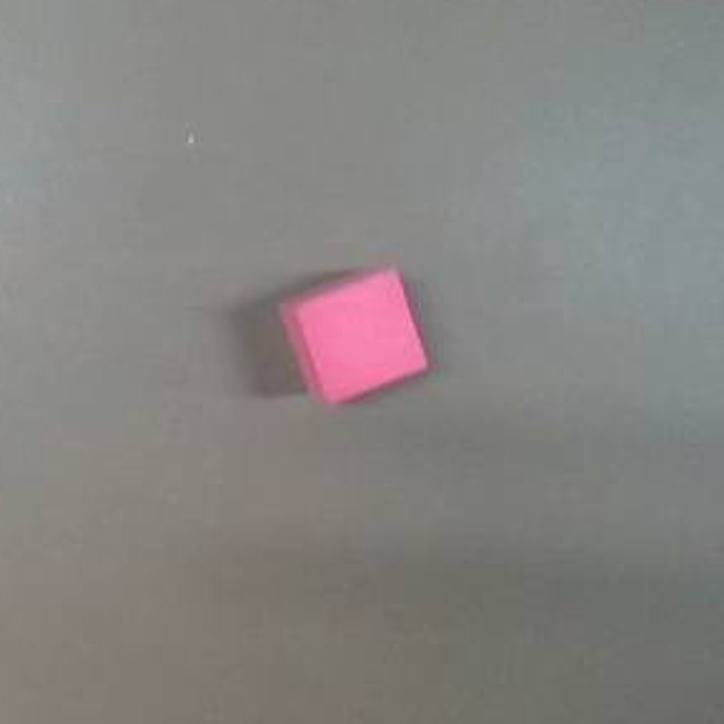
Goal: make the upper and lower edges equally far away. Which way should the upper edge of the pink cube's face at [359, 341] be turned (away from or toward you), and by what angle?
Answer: Turn it 3 degrees away from me.
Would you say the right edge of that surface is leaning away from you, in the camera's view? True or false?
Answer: True.
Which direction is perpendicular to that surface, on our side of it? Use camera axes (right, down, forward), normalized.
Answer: (0.19, 0.08, -0.98)
